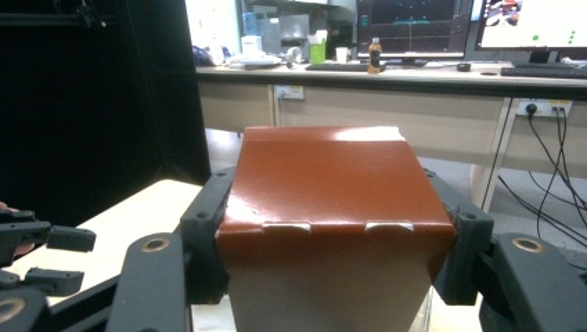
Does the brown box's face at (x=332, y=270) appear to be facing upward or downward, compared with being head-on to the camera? down
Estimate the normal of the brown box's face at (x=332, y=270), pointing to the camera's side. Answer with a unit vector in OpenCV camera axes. x=0.03, y=0.56, z=-0.82
